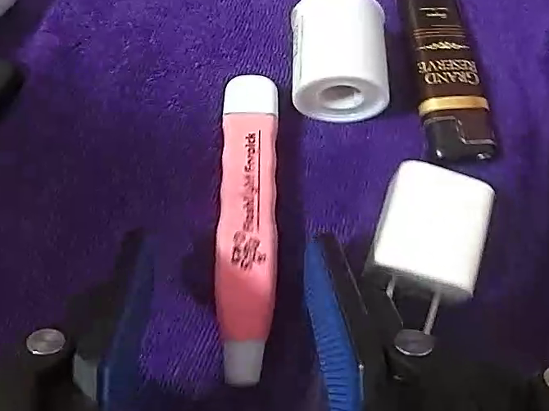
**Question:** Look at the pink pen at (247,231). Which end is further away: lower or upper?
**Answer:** Upper.

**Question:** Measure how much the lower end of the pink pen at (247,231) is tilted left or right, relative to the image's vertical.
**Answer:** 1 degree left.

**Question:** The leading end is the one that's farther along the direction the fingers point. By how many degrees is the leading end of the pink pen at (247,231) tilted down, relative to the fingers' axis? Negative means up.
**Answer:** -50

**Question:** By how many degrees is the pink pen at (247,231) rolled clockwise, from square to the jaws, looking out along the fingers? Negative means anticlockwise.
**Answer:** 2

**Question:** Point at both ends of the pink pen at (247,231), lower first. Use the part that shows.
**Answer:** (243,386) and (249,75)

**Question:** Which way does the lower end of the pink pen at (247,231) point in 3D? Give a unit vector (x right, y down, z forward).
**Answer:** [0.00, 0.96, -0.27]

